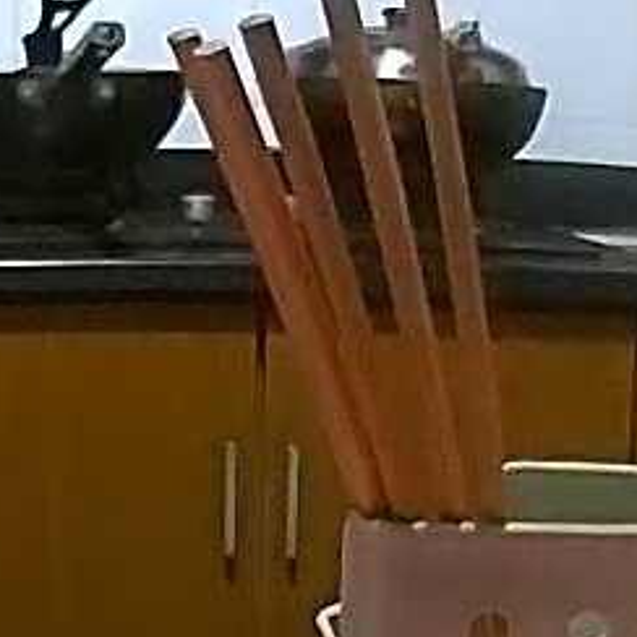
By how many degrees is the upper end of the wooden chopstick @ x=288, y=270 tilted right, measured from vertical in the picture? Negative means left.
-21
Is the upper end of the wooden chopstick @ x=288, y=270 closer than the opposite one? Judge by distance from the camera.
yes
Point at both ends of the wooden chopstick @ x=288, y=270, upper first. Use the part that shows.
x=192, y=31 and x=377, y=513
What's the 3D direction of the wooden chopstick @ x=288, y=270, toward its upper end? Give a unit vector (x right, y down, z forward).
x=-0.31, y=-0.85, z=-0.42
